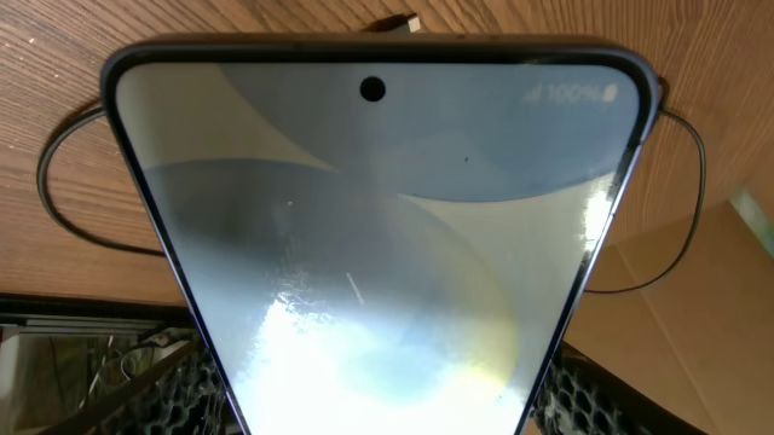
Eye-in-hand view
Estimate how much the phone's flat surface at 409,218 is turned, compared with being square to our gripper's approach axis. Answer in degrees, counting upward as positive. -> -5
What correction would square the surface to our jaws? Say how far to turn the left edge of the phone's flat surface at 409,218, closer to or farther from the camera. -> turn it 1 degree closer to the camera
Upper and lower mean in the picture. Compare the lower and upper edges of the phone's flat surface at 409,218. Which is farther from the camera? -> the lower edge
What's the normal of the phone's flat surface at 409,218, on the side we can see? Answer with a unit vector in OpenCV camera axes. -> (-0.02, 0.52, -0.85)
